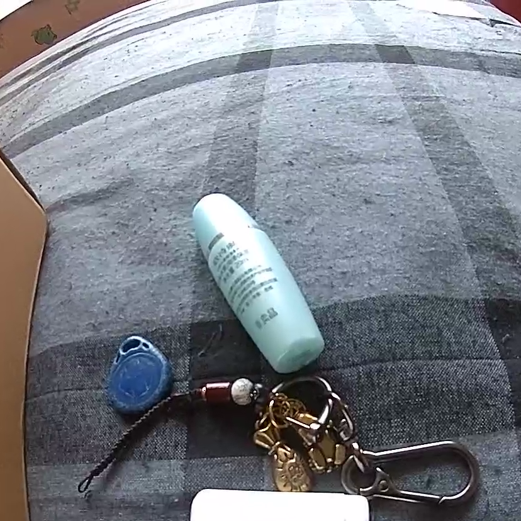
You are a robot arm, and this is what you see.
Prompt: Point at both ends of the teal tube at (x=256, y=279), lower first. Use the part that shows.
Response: (x=305, y=365) and (x=205, y=195)

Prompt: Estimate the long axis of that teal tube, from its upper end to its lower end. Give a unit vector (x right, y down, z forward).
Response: x=0.41, y=0.67, z=-0.62

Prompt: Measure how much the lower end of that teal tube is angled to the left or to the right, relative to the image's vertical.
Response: 30 deg to the right

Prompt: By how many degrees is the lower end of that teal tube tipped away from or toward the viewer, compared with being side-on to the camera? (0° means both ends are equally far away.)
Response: 39 deg toward the viewer

